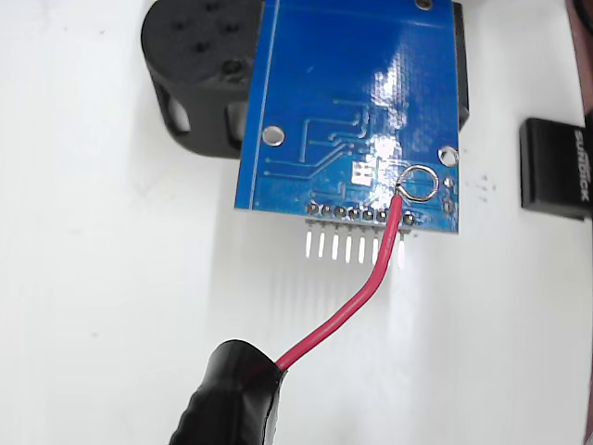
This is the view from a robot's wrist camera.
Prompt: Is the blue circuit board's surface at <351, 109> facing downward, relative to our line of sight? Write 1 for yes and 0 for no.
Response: 0

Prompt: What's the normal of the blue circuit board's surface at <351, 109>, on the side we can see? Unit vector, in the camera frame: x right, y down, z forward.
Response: (0.05, -0.33, -0.94)

